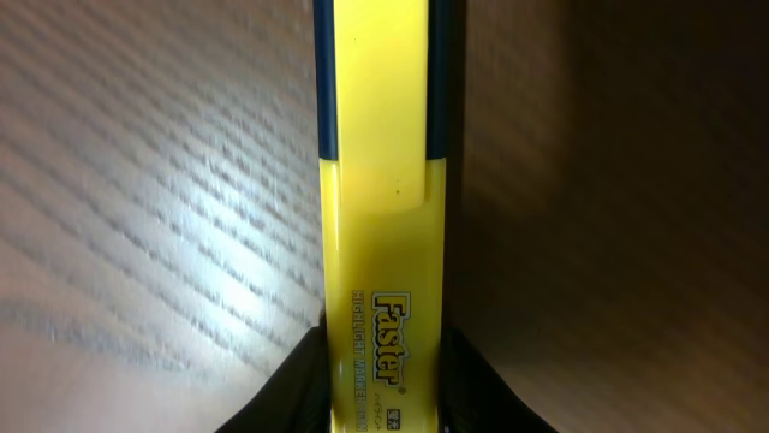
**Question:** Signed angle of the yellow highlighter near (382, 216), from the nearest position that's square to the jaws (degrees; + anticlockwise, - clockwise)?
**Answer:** -1

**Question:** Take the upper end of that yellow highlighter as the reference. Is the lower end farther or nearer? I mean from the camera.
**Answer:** Farther

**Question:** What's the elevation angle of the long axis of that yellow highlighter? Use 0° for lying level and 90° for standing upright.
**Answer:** 4°

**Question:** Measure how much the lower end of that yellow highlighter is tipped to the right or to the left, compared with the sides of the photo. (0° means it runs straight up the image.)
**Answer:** To the left by 1°

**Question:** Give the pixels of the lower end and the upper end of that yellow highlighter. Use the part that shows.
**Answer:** (378, 432) and (386, 0)

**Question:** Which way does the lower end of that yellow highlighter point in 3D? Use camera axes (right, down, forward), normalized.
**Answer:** x=-0.02, y=0.98, z=0.22

